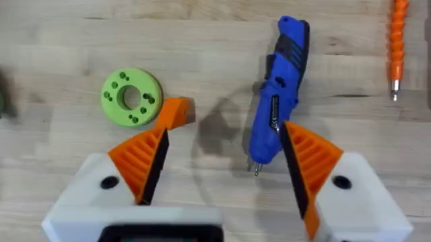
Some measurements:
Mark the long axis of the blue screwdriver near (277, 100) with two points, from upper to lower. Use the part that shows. (302, 19) and (253, 175)
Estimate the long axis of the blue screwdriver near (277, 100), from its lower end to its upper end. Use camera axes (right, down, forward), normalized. [0.30, -0.95, -0.03]
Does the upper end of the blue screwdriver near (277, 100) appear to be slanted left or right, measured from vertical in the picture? Right
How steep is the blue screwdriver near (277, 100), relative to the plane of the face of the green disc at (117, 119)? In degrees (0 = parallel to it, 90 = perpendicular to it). 3 degrees
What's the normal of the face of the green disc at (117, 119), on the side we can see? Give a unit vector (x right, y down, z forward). [-0.09, 0.06, -0.99]
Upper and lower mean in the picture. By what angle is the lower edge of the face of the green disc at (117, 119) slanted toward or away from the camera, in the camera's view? Away from the camera by 4 degrees
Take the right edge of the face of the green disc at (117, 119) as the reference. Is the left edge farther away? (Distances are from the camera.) Yes
